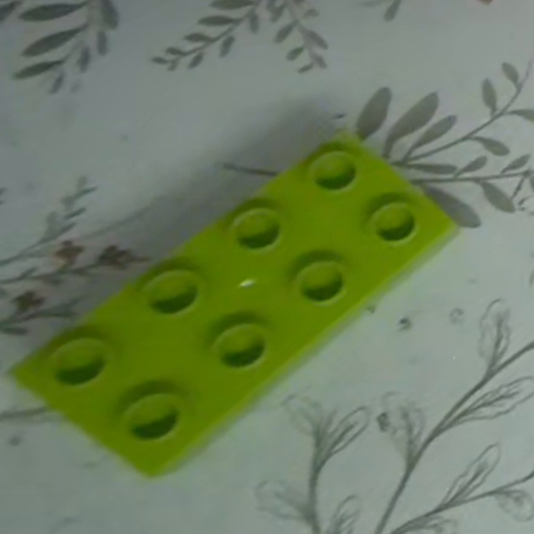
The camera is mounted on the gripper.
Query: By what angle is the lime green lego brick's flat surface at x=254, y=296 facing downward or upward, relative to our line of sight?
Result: Up by 4°.
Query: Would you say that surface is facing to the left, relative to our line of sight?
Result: Yes.
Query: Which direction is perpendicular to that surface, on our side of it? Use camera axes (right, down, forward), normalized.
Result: [-0.21, -0.08, -0.97]
